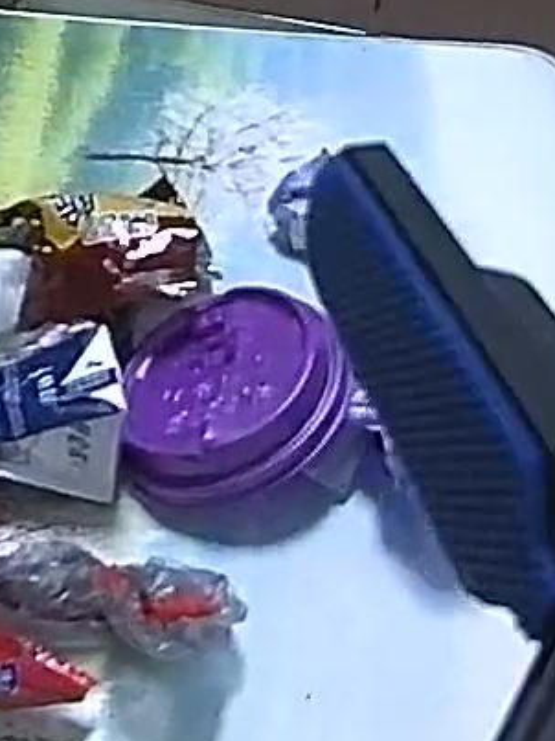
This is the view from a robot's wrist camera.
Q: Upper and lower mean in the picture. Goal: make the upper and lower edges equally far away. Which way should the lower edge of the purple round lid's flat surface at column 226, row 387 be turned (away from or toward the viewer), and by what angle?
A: Turn it away from the viewer by 41 deg
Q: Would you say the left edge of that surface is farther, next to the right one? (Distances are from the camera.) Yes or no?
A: Yes
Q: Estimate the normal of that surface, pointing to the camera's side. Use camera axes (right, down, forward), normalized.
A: x=-0.32, y=-0.63, z=-0.71
